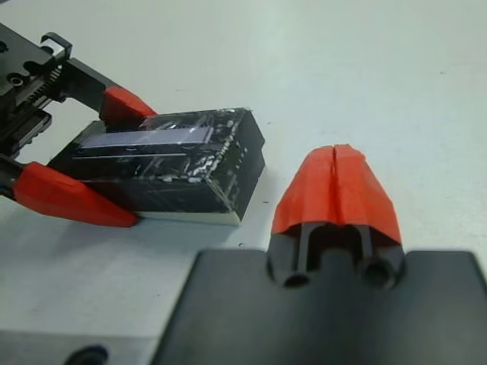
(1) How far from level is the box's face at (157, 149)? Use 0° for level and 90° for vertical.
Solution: 6°.
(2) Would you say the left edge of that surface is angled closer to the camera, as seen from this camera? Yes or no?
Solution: No.
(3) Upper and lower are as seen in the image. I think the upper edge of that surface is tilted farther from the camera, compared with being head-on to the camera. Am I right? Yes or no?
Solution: Yes.
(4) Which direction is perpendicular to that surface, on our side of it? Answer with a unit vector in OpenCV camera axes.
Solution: x=-0.39, y=-0.62, z=-0.68
